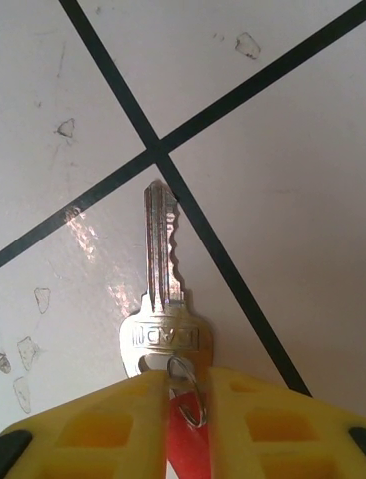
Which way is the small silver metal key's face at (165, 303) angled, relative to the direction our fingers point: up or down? up
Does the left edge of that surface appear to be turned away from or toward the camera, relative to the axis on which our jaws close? away
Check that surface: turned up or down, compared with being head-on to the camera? down
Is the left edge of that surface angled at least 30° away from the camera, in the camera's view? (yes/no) no
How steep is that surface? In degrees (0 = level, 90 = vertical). 2°
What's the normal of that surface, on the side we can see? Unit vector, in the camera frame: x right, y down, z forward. [-0.26, 0.11, -0.96]
